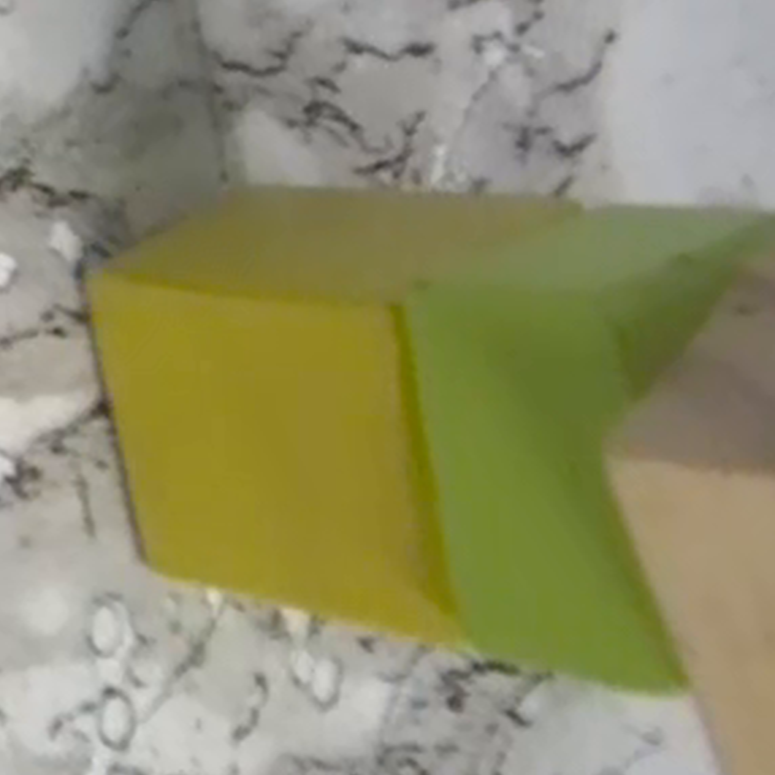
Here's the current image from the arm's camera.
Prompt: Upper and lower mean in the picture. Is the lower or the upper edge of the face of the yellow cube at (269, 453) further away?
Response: lower

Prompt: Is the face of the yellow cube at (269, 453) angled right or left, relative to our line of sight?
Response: left

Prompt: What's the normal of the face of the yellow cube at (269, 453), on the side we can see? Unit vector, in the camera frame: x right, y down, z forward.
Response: [-0.51, 0.33, -0.80]

